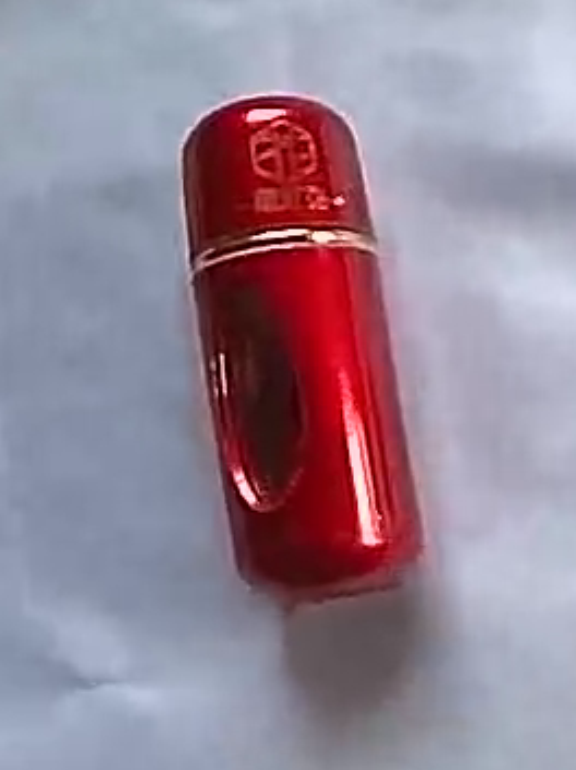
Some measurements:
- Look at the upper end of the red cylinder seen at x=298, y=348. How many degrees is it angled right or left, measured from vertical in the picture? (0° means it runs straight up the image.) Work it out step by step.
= Ends: upper x=270, y=96; lower x=331, y=597
Result: left by 7°
